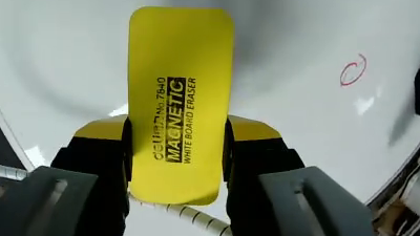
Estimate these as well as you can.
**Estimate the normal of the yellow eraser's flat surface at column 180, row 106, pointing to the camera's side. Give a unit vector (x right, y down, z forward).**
x=0.09, y=0.33, z=-0.94

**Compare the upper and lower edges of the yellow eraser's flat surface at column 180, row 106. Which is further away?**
The lower edge

